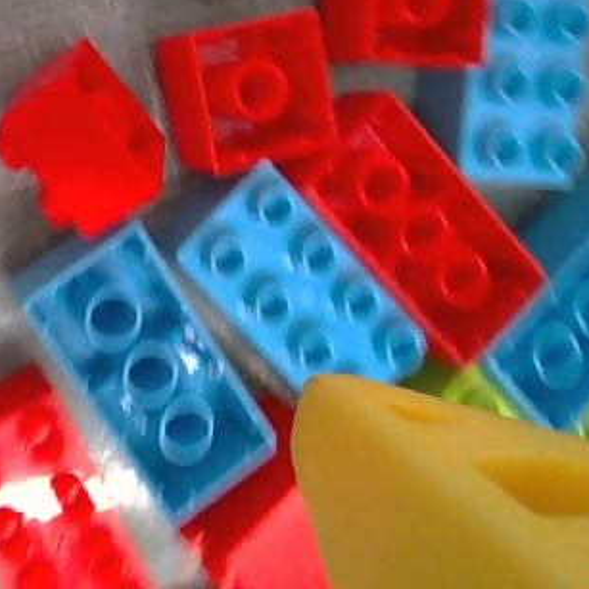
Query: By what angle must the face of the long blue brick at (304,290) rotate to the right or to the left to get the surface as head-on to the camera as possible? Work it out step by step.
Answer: Normal (right, down, forward): x=0.51, y=0.23, z=-0.83
Result: turn it left by 32°
